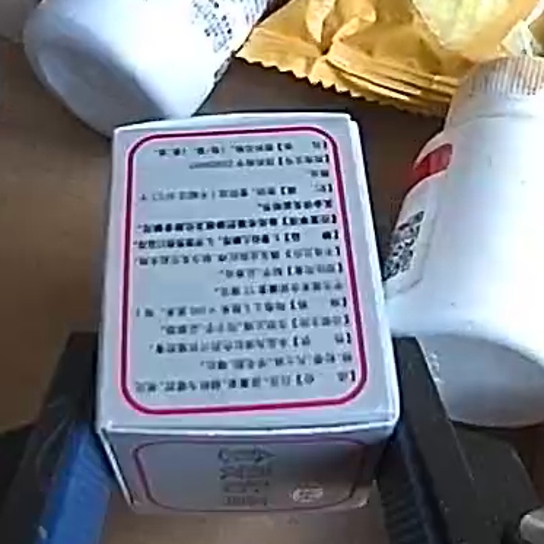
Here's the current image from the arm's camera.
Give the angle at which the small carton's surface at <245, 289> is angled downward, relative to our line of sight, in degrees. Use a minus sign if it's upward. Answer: -29
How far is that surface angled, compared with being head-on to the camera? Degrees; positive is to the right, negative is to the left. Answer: -4
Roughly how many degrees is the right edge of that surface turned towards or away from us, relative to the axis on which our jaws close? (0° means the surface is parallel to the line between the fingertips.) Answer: Towards by 3°.
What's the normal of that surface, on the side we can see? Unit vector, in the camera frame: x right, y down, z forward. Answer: x=-0.03, y=-0.51, z=-0.86
